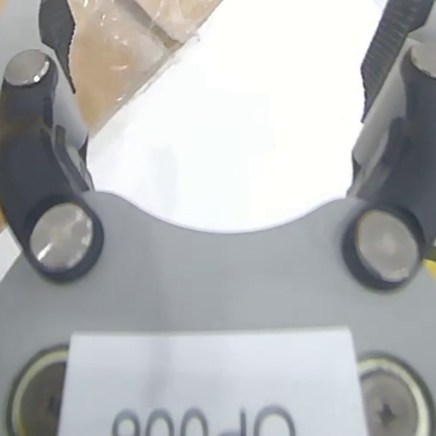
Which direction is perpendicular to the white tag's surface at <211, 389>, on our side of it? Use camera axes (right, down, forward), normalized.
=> (-0.02, -0.24, -0.97)
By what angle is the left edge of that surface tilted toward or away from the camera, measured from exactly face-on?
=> away by 1°
